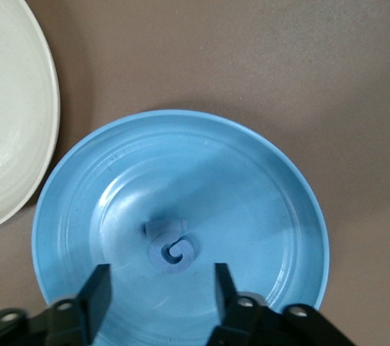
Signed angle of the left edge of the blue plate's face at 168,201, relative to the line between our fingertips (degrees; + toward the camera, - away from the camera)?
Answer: -7
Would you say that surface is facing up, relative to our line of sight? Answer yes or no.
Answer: No.
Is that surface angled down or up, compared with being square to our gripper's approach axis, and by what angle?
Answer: Down by 5°.
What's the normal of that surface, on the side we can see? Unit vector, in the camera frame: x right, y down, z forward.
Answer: [-0.07, 0.20, -0.98]
